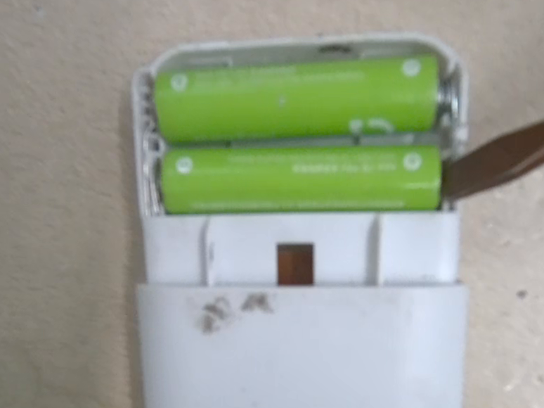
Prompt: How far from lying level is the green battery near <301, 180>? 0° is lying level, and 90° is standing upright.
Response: 1°.

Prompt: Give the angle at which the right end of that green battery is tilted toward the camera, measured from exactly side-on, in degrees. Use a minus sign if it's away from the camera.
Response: 4

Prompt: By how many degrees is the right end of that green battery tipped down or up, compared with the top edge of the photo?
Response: 0°.

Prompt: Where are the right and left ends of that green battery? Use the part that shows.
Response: <441, 179> and <160, 181>

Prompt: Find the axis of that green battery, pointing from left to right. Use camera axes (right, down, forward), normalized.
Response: [0.99, -0.01, -0.13]

